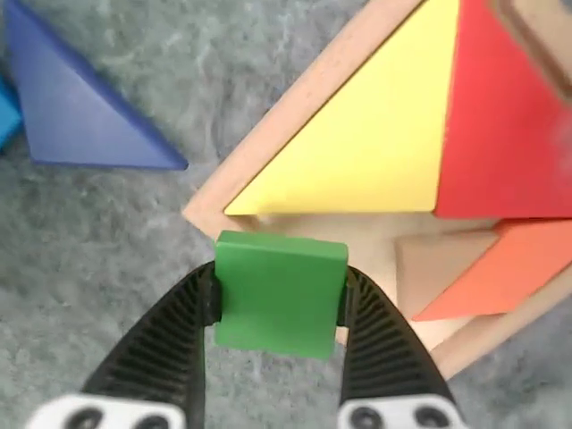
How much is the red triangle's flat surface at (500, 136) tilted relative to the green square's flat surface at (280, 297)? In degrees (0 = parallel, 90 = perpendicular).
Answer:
6°
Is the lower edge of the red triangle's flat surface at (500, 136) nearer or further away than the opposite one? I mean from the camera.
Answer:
further away
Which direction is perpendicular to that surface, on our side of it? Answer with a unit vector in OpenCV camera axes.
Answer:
x=-0.02, y=0.36, z=-0.93
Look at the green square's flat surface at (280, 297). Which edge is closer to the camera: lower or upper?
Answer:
the upper edge
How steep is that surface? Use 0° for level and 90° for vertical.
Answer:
6°
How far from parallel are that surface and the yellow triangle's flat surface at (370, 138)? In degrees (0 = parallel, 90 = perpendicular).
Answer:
6°
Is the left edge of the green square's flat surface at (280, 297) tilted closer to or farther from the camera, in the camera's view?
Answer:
farther from the camera
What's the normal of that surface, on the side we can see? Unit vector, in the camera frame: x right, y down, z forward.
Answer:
x=-0.11, y=0.37, z=-0.92
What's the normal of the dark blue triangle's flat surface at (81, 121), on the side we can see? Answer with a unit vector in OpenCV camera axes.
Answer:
x=0.01, y=0.32, z=-0.95
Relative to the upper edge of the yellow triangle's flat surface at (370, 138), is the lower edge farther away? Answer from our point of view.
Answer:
yes
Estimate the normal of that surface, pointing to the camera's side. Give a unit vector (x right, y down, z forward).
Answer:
x=-0.01, y=0.35, z=-0.94
